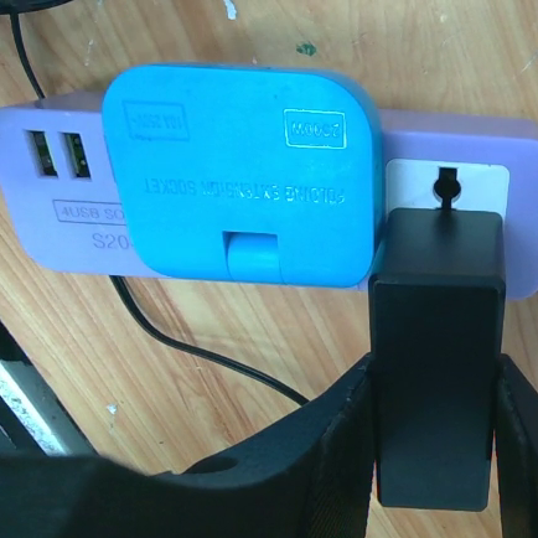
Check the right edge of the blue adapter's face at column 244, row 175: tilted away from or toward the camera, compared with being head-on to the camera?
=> Toward.
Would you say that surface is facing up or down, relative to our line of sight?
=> Down.
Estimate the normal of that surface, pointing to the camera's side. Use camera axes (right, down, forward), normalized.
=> (-0.32, 0.40, -0.86)
